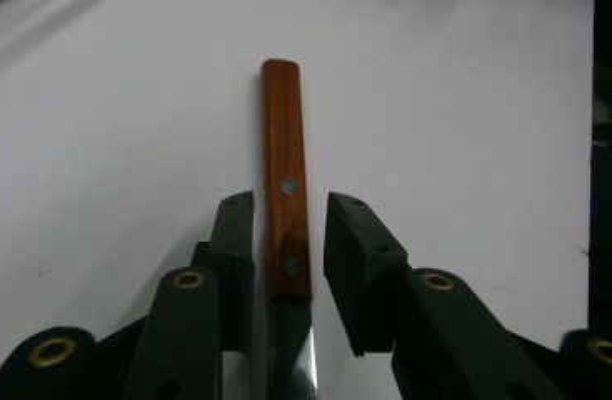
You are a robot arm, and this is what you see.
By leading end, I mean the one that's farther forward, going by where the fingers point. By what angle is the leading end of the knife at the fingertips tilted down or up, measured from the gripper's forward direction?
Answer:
46° up
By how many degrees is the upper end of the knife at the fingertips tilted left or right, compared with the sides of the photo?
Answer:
3° left
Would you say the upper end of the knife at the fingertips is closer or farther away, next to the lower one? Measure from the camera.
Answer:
farther away
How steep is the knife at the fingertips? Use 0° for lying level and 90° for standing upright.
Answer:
1°
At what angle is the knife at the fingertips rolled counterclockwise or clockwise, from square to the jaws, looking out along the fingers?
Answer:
1° counterclockwise
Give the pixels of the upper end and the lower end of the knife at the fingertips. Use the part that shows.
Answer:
(279, 60) and (294, 399)
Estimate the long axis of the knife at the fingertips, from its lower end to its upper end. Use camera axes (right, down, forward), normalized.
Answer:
[-0.06, -0.89, 0.45]
